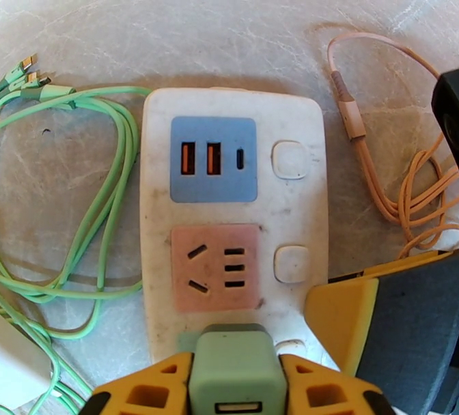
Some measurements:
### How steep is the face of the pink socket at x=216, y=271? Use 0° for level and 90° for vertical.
4 deg

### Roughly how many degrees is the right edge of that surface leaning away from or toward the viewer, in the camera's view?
Away by 8 deg

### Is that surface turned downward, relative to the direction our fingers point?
No

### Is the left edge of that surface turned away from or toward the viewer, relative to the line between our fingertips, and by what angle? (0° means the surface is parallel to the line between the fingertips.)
Toward by 10 deg

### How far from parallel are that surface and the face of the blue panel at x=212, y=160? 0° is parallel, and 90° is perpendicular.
1 deg

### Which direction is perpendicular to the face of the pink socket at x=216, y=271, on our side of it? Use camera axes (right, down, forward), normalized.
(0.18, -0.04, -0.98)

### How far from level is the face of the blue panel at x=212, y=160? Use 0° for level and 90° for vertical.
3 deg

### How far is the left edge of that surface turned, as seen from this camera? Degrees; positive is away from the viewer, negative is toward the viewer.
-6

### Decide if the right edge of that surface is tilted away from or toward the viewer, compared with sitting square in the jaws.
Away

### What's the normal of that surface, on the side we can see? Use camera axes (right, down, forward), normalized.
(0.16, -0.04, -0.99)

